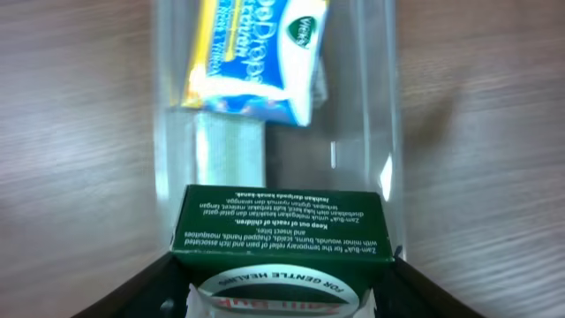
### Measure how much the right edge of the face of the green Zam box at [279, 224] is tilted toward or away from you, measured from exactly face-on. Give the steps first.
Normal (right, down, forward): [0.00, -0.61, -0.79]
Result: Toward me by 1 degree.

